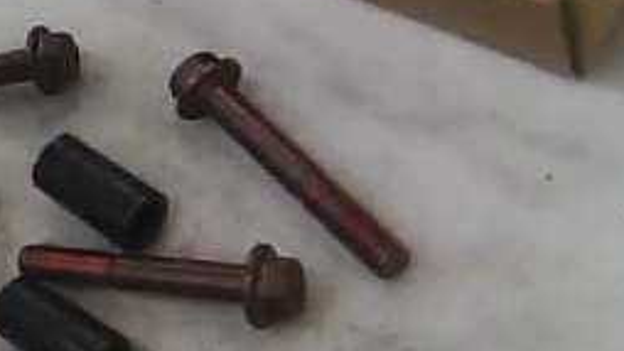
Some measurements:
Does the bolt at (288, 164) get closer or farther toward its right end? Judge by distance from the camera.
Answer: closer
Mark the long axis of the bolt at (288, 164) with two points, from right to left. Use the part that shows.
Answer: (402, 270) and (182, 65)
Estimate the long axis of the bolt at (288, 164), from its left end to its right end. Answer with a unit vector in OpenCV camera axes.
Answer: [0.66, 0.66, -0.35]
